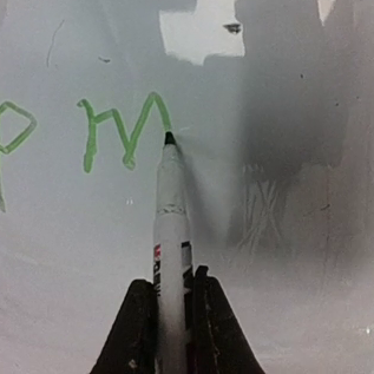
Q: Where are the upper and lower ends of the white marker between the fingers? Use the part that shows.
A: column 171, row 132 and column 174, row 373
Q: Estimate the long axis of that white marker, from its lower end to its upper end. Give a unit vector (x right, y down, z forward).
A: x=-0.04, y=-0.59, z=0.81
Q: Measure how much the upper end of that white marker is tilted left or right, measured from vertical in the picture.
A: 1 deg left
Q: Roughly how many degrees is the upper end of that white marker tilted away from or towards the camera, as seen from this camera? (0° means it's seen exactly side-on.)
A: 50 deg away
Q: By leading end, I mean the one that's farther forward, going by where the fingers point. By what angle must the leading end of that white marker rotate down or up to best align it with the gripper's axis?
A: turn it 4 deg up
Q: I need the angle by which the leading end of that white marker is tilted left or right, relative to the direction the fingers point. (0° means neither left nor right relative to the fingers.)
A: 0 deg
